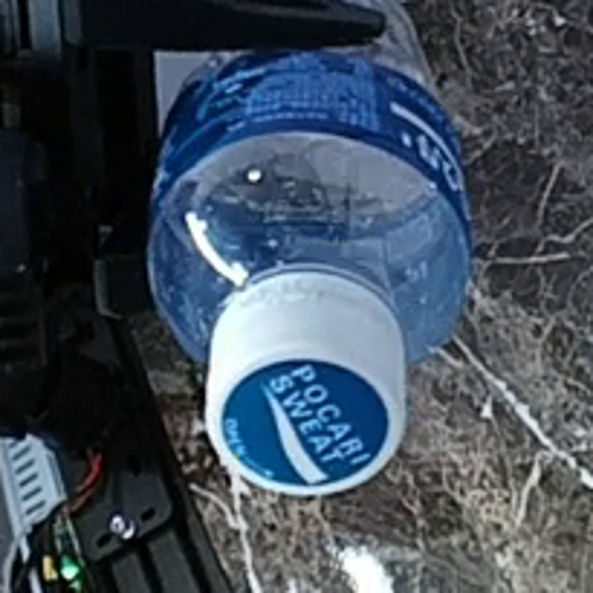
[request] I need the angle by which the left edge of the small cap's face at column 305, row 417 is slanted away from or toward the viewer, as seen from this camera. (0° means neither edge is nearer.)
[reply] 5 degrees away from the viewer
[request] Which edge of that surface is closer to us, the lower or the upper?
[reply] the upper edge
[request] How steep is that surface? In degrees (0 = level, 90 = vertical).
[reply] 60 degrees
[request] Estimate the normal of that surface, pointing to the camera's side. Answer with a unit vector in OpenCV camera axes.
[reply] (-0.08, 0.54, -0.84)
